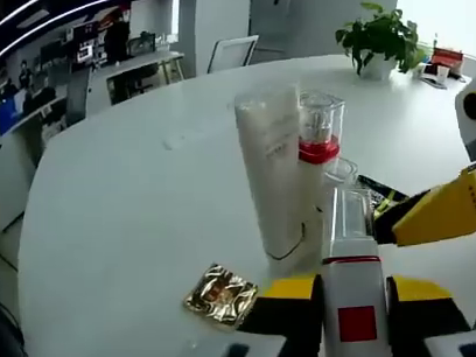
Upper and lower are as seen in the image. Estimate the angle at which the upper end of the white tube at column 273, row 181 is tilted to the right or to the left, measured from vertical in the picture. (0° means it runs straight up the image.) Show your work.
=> Ends: upper column 266, row 87; lower column 289, row 274
Result: left by 7 degrees
